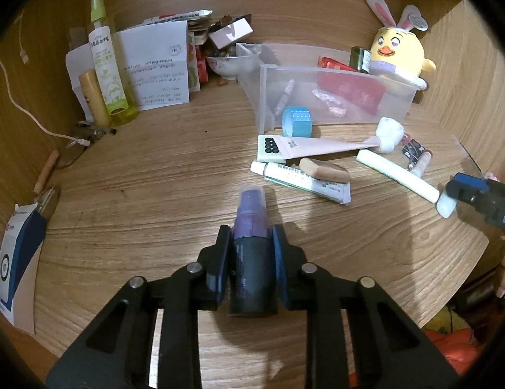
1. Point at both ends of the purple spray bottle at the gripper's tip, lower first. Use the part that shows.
(254, 316) and (251, 186)
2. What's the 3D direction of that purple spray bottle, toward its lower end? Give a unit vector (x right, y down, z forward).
x=0.02, y=0.68, z=-0.73
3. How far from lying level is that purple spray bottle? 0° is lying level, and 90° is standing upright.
9°
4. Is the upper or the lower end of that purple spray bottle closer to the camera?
the lower end
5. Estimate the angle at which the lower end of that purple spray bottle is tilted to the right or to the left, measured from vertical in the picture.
to the right by 1°
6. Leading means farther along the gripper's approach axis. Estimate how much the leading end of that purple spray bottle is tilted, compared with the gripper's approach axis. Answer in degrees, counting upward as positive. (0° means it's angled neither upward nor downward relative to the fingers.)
24
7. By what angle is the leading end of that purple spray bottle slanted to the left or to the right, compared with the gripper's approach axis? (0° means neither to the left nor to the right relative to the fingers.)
to the left by 1°
